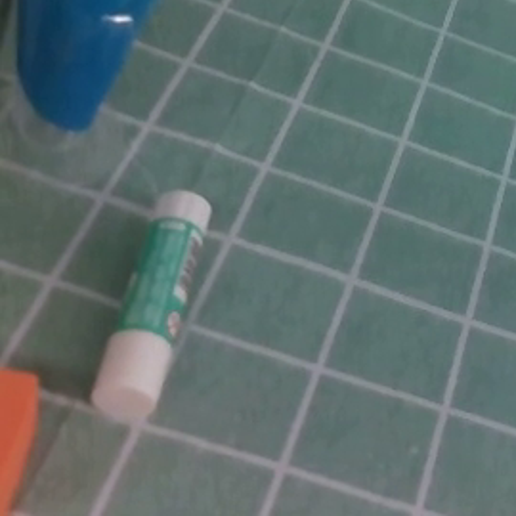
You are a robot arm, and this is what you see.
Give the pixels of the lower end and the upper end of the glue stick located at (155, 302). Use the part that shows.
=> (121, 419) and (188, 191)
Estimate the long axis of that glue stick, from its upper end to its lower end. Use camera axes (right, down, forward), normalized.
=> (-0.15, 0.79, -0.59)
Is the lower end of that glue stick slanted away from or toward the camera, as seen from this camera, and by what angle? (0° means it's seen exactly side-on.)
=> Toward the camera by 34 degrees
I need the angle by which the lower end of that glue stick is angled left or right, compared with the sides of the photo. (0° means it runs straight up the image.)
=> Left by 16 degrees
